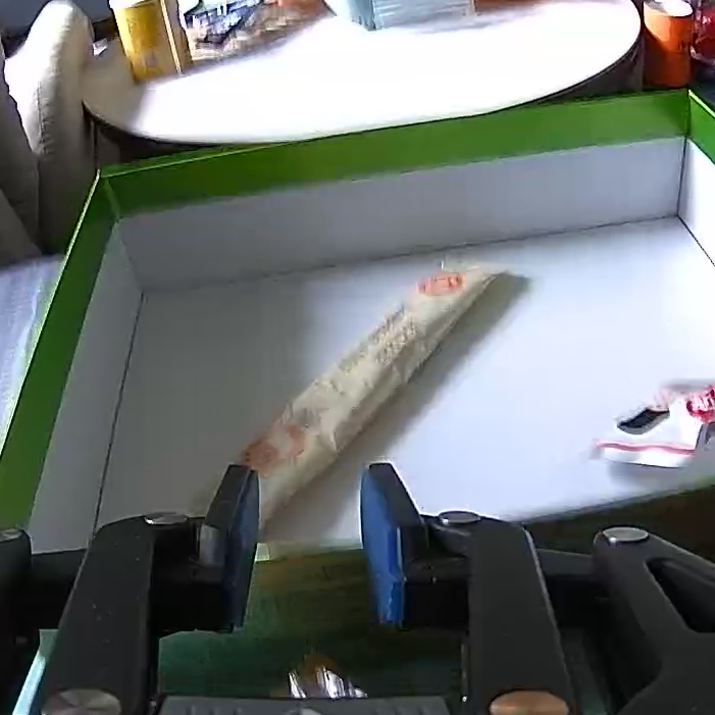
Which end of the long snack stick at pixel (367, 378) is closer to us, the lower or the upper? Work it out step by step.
Ends: upper (487, 251); lower (243, 502)
Axis, lower to upper (right, down, forward): [0.59, -0.58, 0.56]
Result: lower

